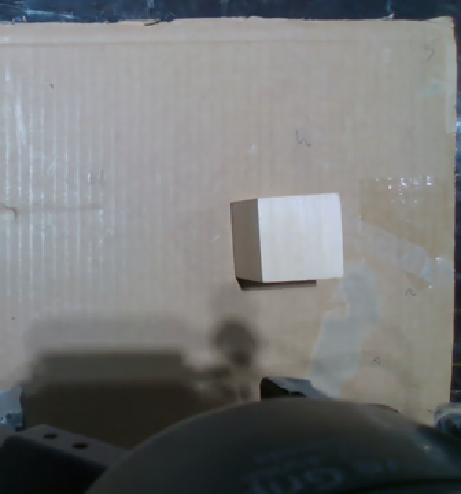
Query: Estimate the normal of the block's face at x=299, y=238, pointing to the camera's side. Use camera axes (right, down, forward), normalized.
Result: x=0.30, y=0.02, z=-0.95
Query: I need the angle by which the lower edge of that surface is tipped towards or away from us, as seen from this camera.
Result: 0°
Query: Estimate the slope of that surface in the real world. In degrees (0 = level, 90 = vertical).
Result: 0°
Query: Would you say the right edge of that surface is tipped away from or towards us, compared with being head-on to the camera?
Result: Away
